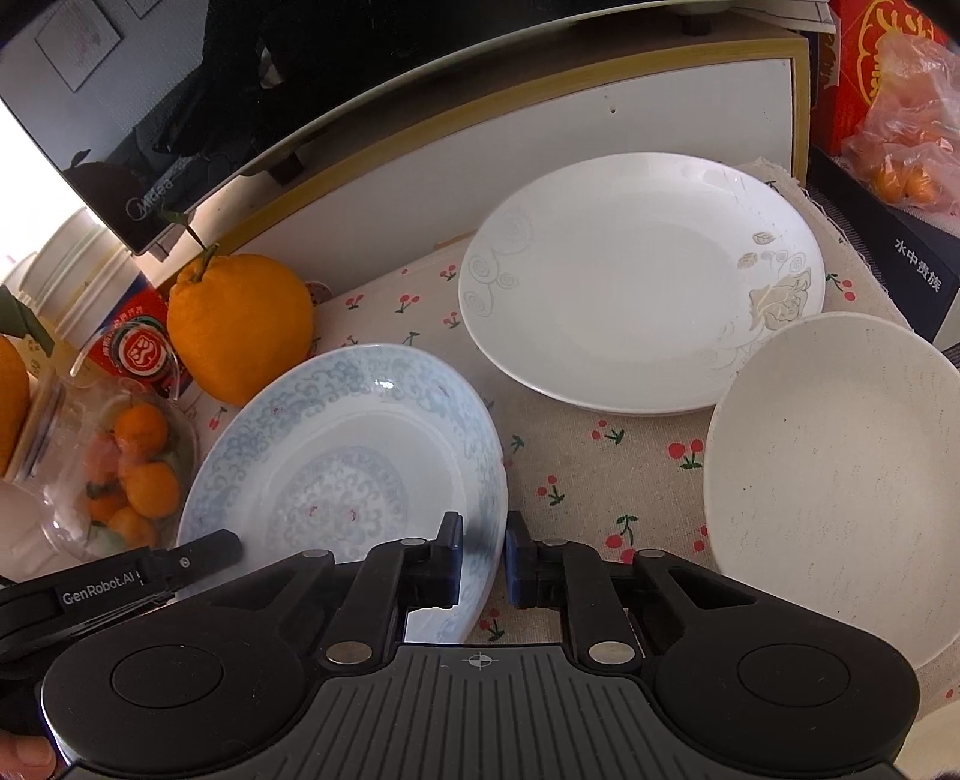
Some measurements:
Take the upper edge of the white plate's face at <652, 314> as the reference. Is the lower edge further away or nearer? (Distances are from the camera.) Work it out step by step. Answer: Normal (right, down, forward): [-0.36, -0.53, -0.77]
Result: nearer
